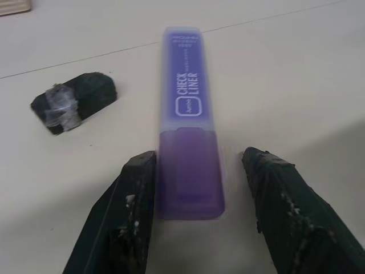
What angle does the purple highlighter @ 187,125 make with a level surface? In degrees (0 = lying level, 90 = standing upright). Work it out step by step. Ends: lower 195,219; upper 179,27
Axis, upper to lower (right, down, forward): [0.05, 0.84, -0.55]
Up: [0.02, -0.55, -0.84]
Result: 0 deg
